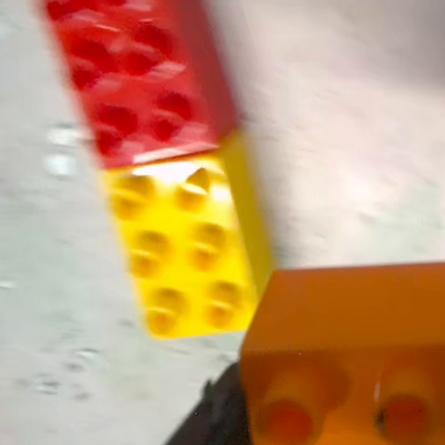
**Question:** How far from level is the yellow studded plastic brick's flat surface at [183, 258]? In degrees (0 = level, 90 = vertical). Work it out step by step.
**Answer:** Normal (right, down, forward): [-0.28, 0.51, -0.81]
Up: [-0.39, 0.46, -0.80]
Result: 7°

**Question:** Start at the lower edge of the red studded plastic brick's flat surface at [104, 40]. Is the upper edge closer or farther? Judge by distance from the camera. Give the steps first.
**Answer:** Normal (right, down, forward): [-0.29, 0.46, -0.84]
Result: Closer

